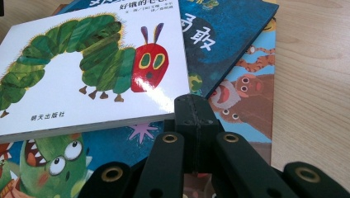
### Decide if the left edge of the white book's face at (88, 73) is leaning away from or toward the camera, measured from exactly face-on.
Away from the camera.

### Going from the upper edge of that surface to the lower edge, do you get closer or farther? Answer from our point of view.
Closer.

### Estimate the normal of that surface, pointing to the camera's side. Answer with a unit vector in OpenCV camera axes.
(-0.16, -0.47, -0.87)

